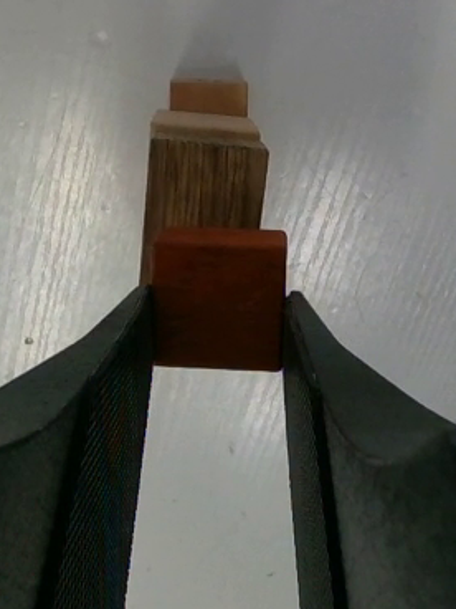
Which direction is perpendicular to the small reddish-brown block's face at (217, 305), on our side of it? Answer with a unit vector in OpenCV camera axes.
(-0.03, 0.32, -0.95)

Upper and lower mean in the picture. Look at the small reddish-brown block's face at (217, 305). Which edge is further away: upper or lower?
the lower edge

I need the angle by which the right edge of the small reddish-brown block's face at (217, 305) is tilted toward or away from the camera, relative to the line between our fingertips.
0 deg

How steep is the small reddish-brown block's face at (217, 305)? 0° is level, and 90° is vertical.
7 deg

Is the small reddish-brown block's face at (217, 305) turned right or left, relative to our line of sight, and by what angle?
3 deg left

